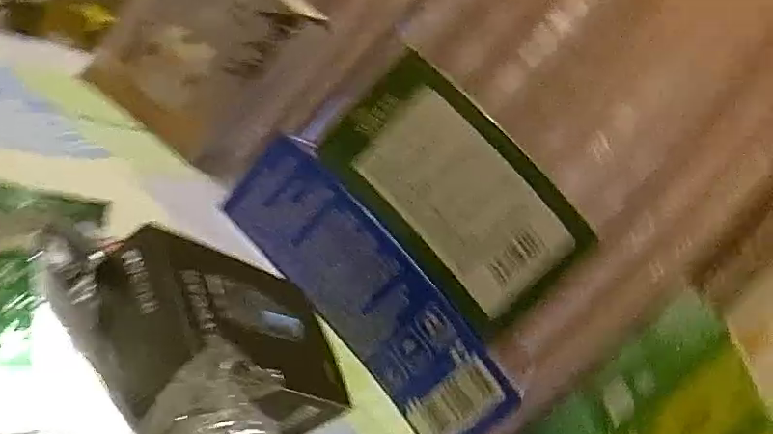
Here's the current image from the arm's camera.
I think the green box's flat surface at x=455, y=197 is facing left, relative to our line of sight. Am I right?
Yes.
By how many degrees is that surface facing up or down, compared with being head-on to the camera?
Up by 6°.
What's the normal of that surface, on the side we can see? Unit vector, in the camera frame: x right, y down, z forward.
x=-0.23, y=-0.06, z=-0.97
